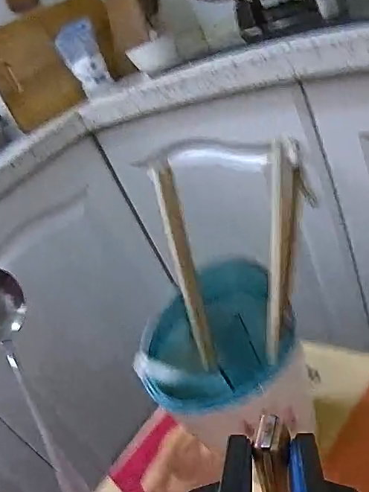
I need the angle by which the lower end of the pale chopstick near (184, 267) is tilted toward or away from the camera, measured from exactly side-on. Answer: Away from the camera by 7 degrees.
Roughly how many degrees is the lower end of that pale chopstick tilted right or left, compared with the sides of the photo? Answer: Right by 14 degrees.
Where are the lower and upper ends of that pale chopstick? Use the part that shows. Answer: (211, 371) and (160, 163)
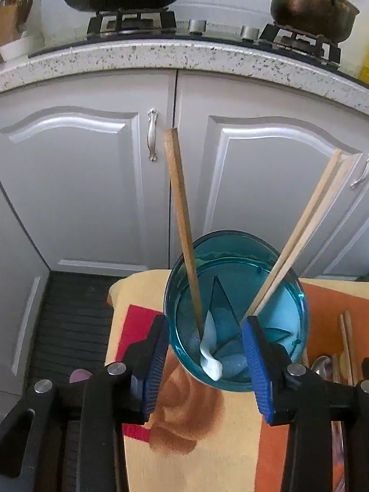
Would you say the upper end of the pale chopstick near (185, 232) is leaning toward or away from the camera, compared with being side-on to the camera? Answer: Toward the camera.
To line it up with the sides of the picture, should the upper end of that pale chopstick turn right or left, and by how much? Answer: Turn it right by 9 degrees.
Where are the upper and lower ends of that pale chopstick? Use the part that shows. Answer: (170, 128) and (202, 337)
